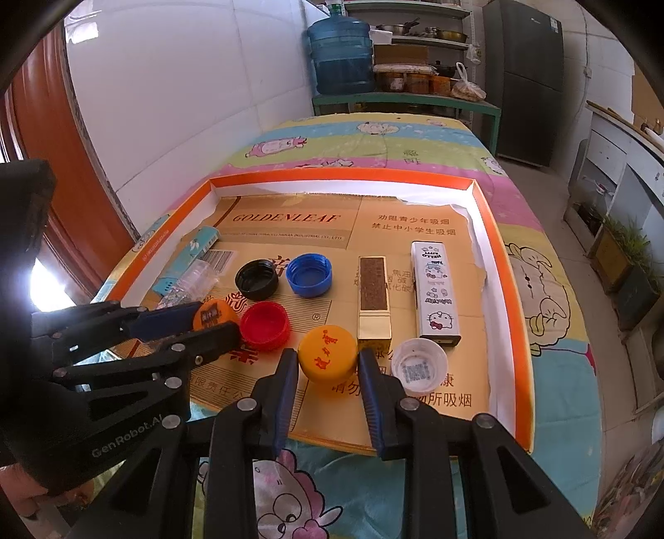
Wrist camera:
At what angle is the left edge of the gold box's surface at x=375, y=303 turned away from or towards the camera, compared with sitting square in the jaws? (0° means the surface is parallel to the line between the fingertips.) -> 8° away from the camera.
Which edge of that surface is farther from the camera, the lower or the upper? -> The upper edge.
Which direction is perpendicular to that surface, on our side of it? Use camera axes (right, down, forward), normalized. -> x=-0.13, y=-0.66, z=-0.74
